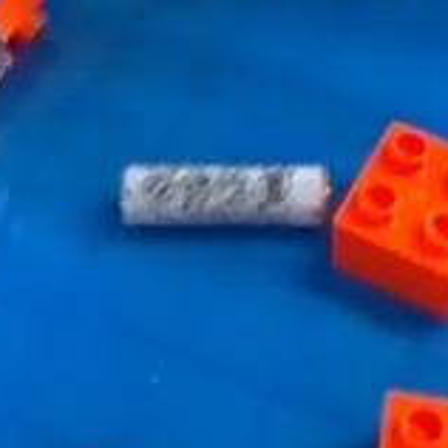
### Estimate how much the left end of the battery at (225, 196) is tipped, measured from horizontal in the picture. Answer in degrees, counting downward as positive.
-1

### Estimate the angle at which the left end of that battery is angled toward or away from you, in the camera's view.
away by 8 degrees

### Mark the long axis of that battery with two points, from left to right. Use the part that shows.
(120, 194) and (330, 197)

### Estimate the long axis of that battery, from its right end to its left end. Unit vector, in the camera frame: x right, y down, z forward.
(-0.99, -0.02, 0.14)

